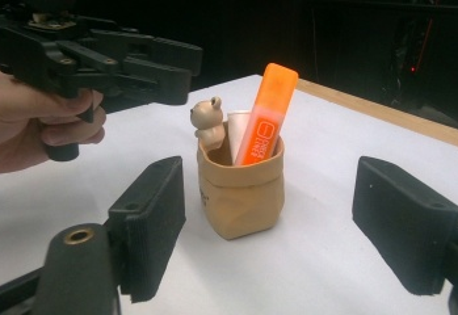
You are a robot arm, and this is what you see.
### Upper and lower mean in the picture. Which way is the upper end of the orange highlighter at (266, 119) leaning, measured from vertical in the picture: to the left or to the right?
right

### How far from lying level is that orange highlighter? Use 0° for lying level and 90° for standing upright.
50 degrees

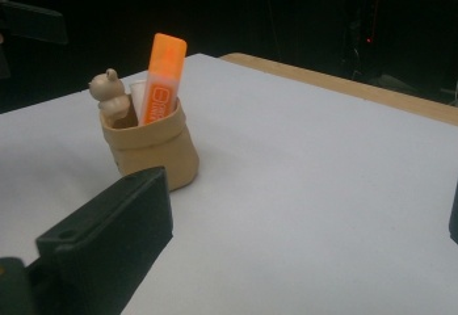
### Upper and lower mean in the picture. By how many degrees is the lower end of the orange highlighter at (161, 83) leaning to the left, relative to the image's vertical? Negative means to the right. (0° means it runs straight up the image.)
13

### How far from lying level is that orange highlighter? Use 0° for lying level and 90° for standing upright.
50 degrees

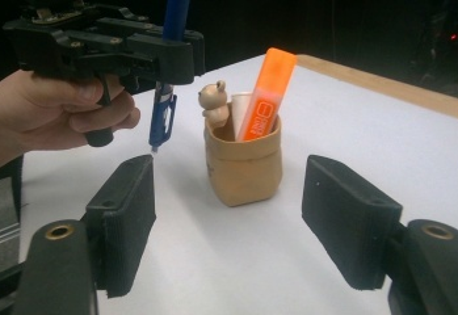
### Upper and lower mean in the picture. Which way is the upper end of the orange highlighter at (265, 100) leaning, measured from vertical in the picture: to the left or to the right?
right

